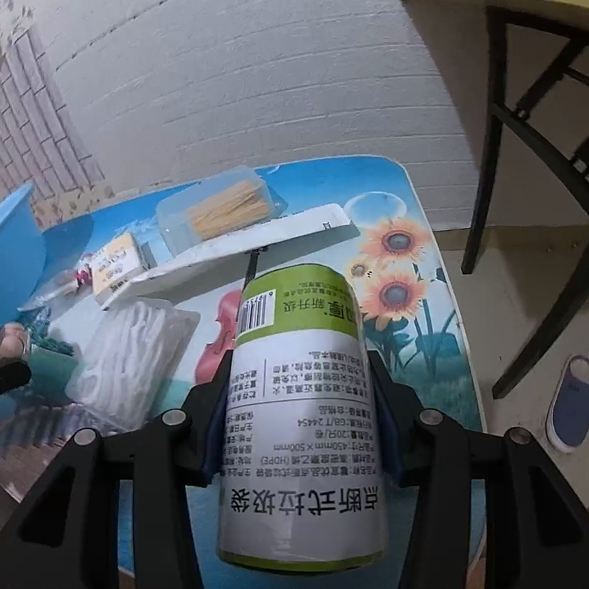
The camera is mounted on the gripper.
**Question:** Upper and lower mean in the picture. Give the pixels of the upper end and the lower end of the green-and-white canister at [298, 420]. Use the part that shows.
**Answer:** [292, 264] and [305, 572]

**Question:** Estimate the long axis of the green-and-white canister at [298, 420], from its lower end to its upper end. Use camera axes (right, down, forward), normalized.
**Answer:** [-0.03, -0.80, 0.60]

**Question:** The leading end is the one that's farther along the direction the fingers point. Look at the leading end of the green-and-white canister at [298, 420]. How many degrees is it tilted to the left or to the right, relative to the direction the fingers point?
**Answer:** 3 degrees left

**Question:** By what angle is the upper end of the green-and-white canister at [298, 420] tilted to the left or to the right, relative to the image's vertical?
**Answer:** 3 degrees left

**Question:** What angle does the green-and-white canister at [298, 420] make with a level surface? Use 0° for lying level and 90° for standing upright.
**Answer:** 4 degrees

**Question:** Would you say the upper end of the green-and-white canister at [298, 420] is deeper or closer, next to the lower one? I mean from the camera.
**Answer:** Deeper

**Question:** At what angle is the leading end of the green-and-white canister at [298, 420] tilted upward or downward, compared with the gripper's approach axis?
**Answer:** 35 degrees up

